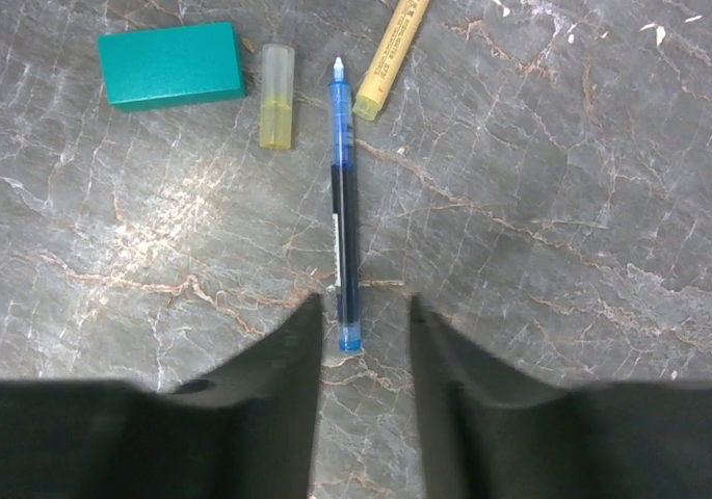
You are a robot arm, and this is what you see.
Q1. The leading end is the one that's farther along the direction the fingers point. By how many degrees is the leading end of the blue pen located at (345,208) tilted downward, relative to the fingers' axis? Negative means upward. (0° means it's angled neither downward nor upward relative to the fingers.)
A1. -44

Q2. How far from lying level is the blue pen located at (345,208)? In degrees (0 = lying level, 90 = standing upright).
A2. 0°

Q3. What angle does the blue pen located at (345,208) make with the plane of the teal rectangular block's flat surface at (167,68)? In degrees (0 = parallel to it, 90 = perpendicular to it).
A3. 0°

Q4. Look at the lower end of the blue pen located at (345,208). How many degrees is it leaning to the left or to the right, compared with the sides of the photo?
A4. 2° to the right

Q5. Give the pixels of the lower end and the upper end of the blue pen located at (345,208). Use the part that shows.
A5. (349,351) and (340,57)

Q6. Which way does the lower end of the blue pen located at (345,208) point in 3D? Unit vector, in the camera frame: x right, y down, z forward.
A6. (0.03, 1.00, 0.08)

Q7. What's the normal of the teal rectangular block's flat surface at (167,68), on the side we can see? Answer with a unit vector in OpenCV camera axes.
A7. (0.08, 0.08, -0.99)

